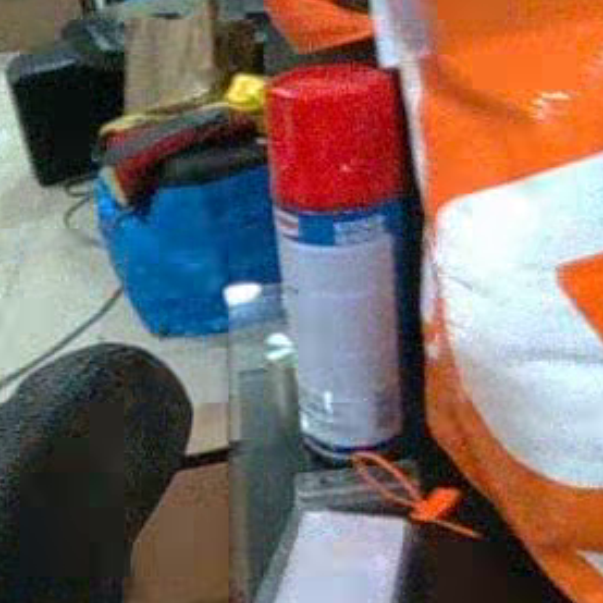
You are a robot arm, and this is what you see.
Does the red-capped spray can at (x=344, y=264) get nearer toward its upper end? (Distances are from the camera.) yes
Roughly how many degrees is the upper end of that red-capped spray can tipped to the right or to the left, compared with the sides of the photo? to the left by 2 degrees
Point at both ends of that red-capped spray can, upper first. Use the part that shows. (x=335, y=64) and (x=352, y=457)
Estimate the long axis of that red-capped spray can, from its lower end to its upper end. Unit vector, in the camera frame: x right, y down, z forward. x=-0.06, y=-0.88, z=-0.48
